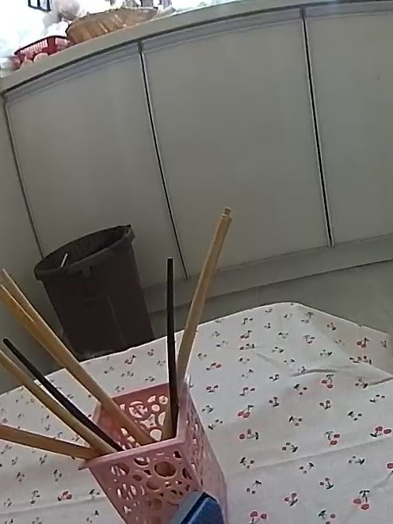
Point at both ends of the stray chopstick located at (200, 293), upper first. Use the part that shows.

(229, 208) and (177, 381)

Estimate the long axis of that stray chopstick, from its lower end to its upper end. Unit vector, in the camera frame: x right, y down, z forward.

[0.28, -0.93, -0.22]

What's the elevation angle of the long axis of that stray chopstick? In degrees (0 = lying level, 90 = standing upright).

58 deg.

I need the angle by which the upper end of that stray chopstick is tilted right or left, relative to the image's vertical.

17 deg right.

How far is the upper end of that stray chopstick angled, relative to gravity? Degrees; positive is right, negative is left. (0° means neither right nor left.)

32

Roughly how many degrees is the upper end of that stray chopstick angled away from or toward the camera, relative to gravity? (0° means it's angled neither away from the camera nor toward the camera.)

2 deg away.

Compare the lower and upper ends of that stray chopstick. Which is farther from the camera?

Lower.

